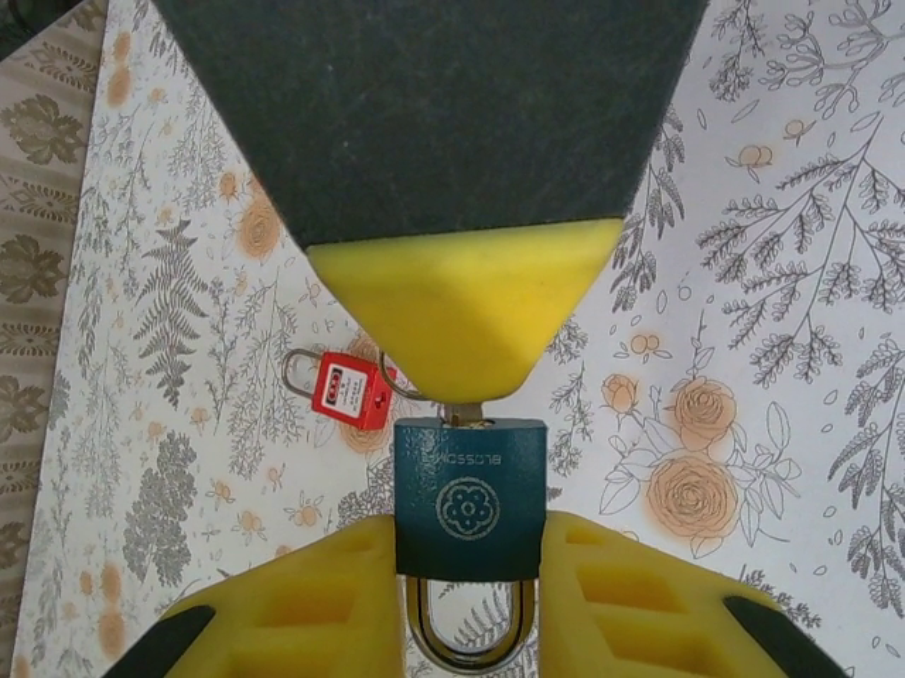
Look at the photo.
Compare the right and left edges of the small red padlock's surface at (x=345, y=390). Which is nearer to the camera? the right edge
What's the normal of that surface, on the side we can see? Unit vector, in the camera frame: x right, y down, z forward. (-0.48, -0.08, -0.88)
